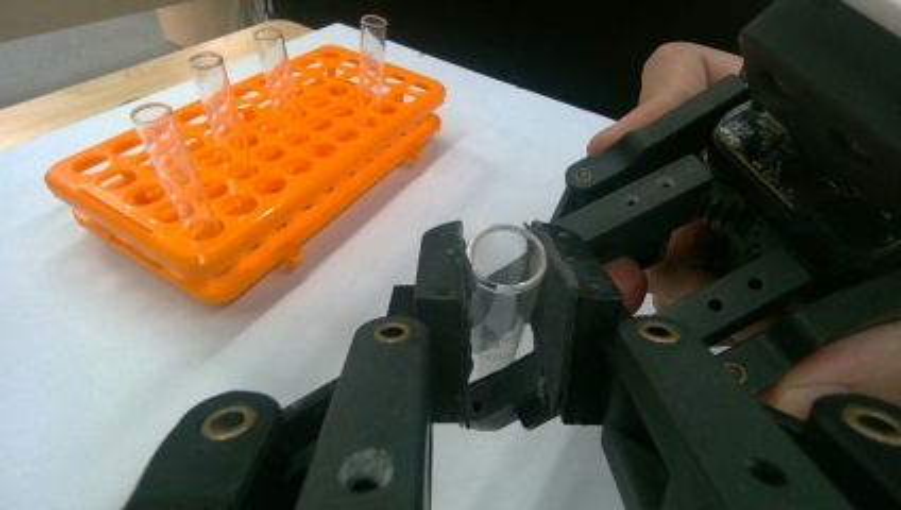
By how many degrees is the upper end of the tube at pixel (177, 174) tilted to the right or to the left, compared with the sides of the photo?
Left by 24°
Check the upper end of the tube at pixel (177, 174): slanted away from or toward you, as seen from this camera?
Toward
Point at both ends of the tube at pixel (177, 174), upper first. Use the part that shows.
(145, 103) and (205, 238)
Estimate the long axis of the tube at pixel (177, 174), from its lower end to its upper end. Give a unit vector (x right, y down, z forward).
[0.09, -0.66, -0.75]
